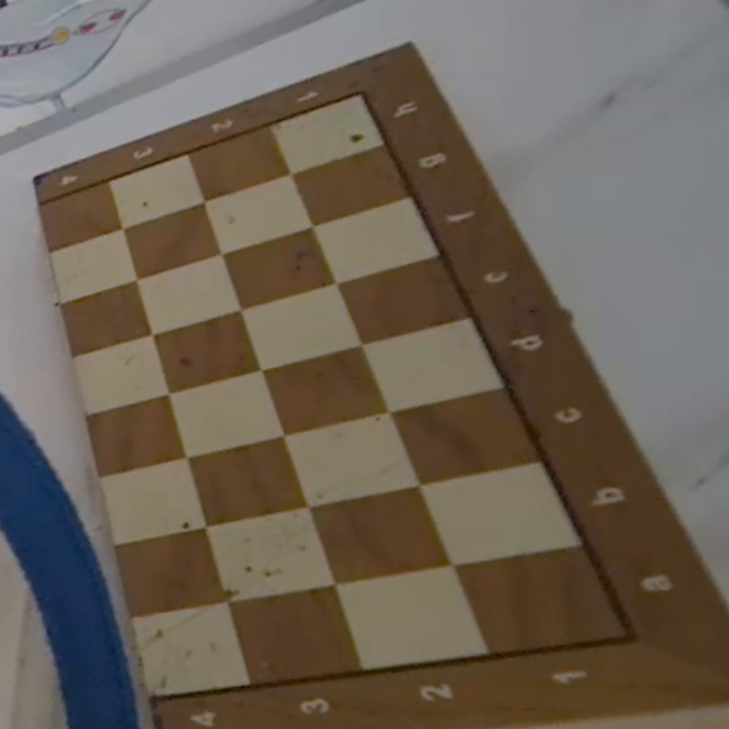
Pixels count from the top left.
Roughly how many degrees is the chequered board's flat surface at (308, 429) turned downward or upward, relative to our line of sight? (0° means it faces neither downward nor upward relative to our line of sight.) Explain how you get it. Normal (right, down, forward): x=0.02, y=-0.62, z=-0.78
Result: 36° up
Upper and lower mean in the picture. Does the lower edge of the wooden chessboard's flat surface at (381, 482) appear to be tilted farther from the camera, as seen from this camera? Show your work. Normal (right, down, forward): x=0.02, y=-0.62, z=-0.78
Result: No
